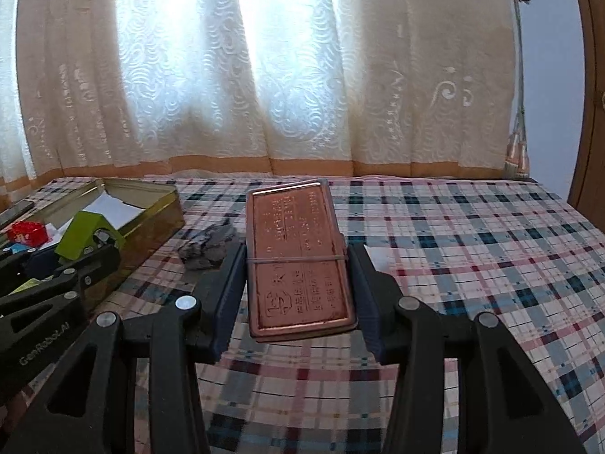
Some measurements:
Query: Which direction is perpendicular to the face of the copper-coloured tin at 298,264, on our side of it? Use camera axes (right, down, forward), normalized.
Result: x=-0.11, y=-0.54, z=-0.83
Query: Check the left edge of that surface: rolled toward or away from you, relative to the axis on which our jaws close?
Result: away from me
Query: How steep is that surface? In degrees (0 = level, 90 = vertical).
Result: 26 degrees
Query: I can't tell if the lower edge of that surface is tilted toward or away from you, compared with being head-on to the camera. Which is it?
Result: toward me
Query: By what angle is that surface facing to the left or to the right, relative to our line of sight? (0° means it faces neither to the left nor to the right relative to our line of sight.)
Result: 8 degrees to the left
